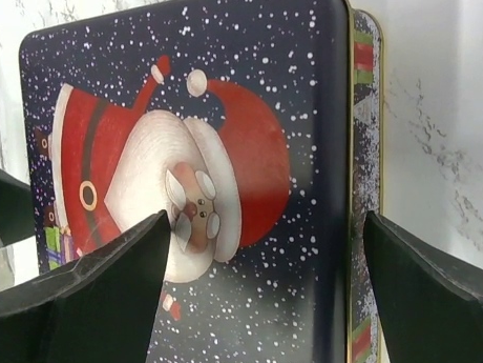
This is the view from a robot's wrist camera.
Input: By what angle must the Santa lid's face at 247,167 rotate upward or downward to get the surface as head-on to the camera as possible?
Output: turn it up by 8°
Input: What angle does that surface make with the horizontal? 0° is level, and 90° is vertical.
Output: 6°
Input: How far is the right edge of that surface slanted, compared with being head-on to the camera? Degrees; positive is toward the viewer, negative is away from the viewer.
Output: 35
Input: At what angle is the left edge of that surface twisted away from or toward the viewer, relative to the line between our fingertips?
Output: away by 31°
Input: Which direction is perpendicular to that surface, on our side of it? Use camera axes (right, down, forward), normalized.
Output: (-0.58, 0.15, -0.80)
